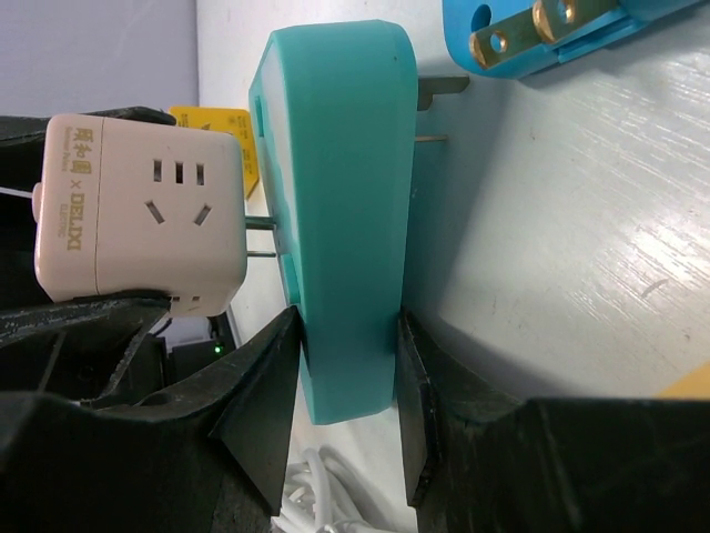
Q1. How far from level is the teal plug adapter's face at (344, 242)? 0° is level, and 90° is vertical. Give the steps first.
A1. Normal (right, down, forward): [0.18, 0.58, -0.79]
Up: [-0.90, 0.10, -0.41]
Result: 77 degrees

